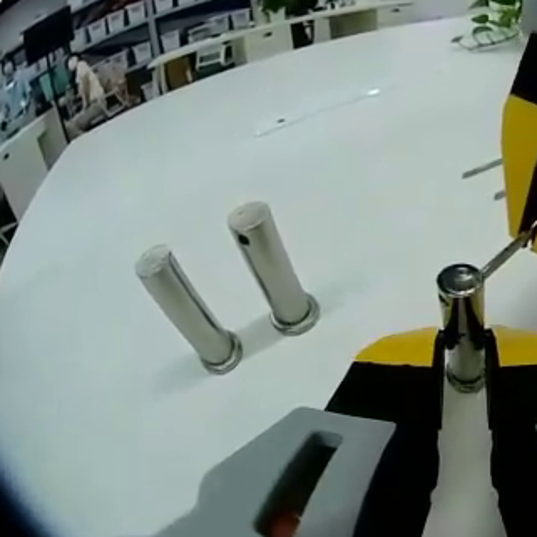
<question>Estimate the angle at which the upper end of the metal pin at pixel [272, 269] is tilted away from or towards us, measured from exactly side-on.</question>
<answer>Towards us by 41 degrees</answer>
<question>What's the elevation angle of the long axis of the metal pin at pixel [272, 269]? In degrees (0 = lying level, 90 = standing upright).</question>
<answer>89 degrees</answer>
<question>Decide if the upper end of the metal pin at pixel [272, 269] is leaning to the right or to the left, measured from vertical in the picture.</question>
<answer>To the left</answer>
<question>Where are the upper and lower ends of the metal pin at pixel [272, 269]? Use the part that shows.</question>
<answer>[243, 204] and [305, 331]</answer>
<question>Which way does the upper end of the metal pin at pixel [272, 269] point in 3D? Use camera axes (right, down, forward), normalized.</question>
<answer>x=-0.34, y=-0.70, z=-0.63</answer>
